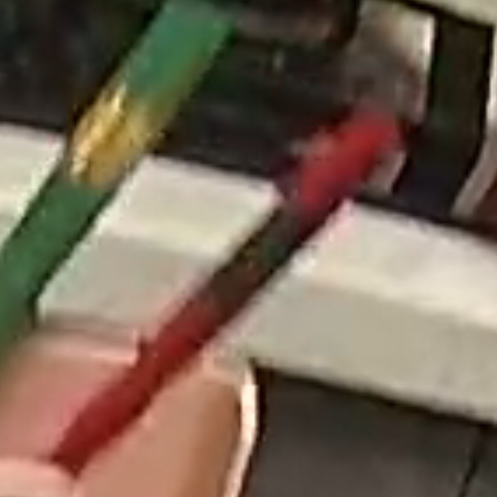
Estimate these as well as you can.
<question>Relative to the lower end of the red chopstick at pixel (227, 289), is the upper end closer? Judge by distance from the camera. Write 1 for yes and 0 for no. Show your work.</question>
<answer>Ends: upper (396, 109); lower (59, 472)
Axis, lower to upper (right, down, forward): (0.66, -0.73, -0.17)
Result: 1</answer>
